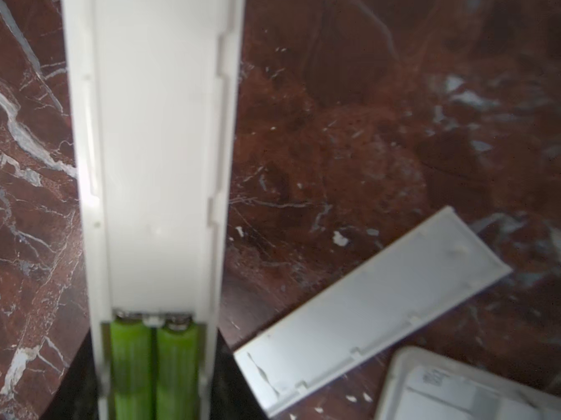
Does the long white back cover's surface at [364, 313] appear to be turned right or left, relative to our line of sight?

Right.

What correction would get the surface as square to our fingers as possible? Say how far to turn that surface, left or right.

Turn it right by 17 deg.

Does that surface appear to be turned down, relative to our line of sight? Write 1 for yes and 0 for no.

1

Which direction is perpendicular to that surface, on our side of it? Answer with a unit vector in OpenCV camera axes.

x=0.17, y=0.16, z=-0.97

